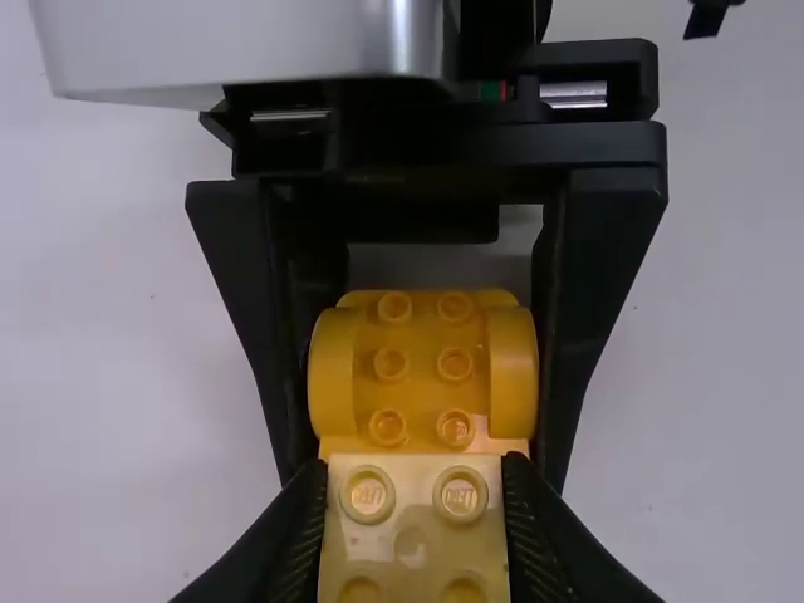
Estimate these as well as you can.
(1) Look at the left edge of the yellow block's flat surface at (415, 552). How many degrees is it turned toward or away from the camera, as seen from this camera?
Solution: Away from the camera by 5°
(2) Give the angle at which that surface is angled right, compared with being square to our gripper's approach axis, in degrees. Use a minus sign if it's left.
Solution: -5
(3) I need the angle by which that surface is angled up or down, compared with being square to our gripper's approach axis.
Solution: Up by 37°
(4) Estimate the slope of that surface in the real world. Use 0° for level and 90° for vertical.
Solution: 18°
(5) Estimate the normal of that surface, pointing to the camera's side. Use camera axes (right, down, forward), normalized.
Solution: (-0.10, -0.20, -0.97)
